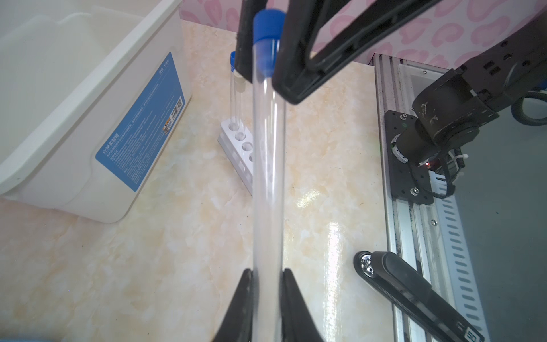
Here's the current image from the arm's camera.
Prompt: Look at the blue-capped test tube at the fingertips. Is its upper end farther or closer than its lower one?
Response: closer

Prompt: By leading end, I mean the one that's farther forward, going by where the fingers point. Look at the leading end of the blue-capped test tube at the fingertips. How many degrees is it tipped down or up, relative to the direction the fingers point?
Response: up by 68°

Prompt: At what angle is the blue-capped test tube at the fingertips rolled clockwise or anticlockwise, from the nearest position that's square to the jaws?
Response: 0°

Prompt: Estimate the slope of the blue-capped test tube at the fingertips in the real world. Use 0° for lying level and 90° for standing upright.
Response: 32°

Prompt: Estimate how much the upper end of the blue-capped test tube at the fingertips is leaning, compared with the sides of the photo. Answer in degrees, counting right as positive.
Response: 0

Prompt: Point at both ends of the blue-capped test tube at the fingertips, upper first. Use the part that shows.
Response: (266, 9) and (268, 341)

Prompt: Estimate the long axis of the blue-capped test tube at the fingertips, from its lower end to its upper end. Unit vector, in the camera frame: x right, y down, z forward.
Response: (-0.01, -1.00, -0.08)

